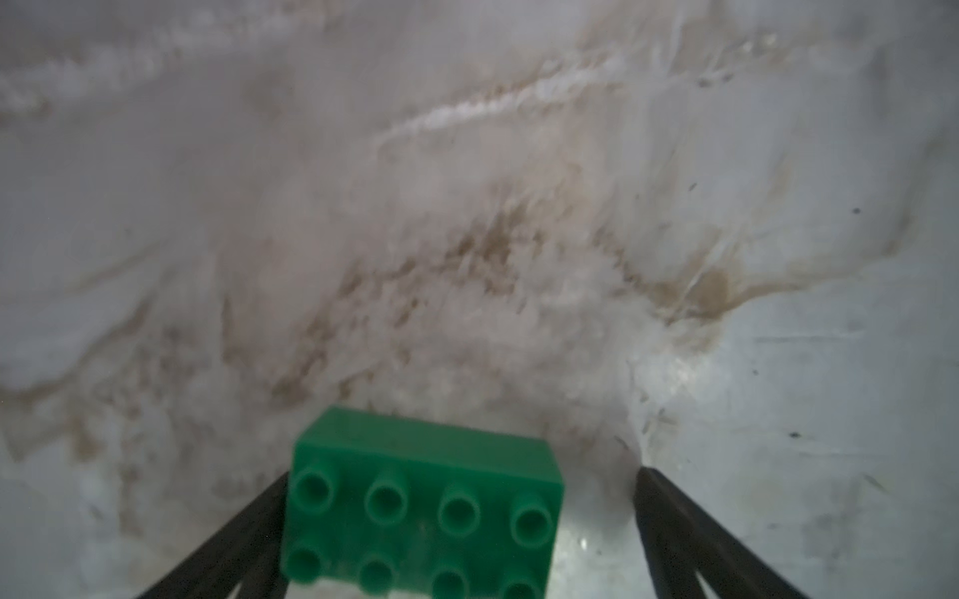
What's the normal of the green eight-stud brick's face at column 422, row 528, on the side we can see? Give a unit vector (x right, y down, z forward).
(0.05, 0.04, -1.00)
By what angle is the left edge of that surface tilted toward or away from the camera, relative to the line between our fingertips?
2 degrees toward the camera
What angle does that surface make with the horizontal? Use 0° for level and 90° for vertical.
3 degrees
